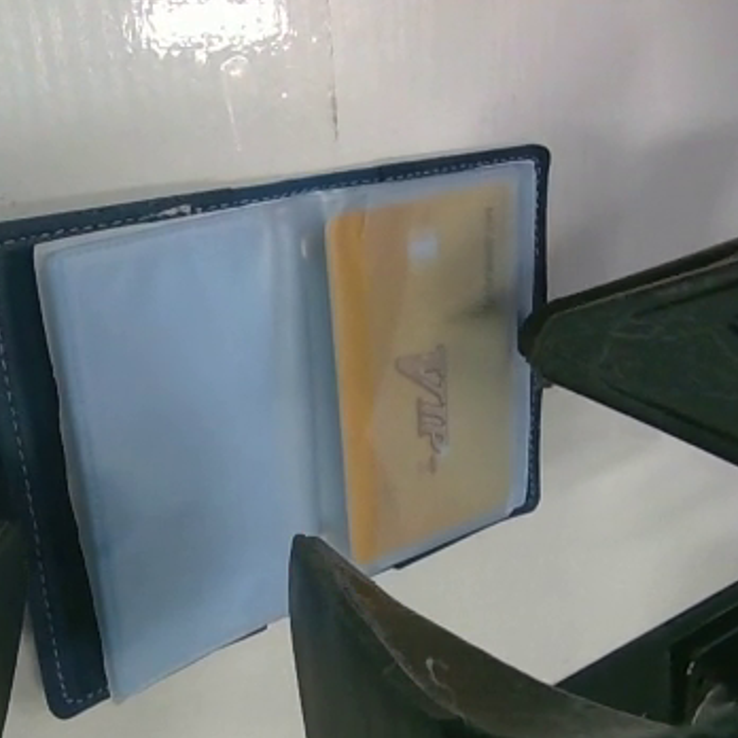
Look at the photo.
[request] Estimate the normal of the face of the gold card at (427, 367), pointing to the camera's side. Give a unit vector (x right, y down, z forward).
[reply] (0.66, 0.17, -0.73)
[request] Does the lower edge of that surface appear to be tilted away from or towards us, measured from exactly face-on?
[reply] Away.
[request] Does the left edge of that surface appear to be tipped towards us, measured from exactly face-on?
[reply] Yes.
